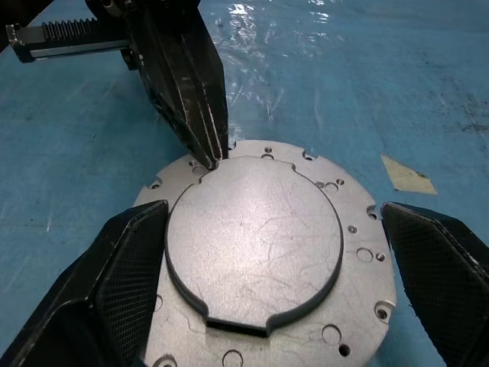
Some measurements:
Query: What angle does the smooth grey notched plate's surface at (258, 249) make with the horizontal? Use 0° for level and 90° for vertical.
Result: 7 deg
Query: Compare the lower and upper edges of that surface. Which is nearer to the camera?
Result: Lower
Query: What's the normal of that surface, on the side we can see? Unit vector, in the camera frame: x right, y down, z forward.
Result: (-0.01, -0.66, -0.75)
